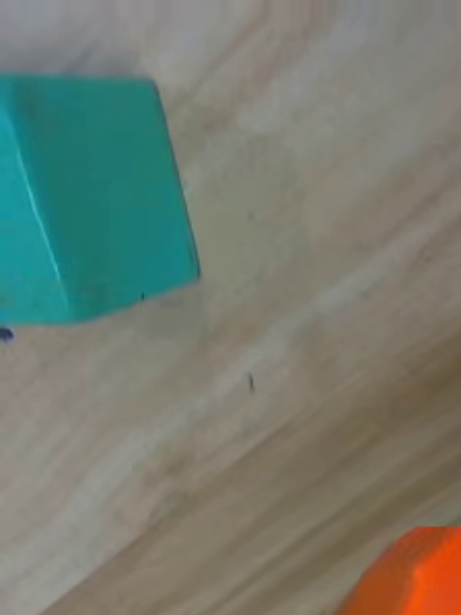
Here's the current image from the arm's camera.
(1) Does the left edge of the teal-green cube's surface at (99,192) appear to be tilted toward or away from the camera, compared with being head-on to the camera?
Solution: Toward
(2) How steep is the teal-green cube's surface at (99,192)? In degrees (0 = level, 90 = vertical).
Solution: 90 degrees
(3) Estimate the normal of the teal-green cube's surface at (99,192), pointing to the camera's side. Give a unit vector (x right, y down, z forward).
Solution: (0.86, -0.05, -0.51)
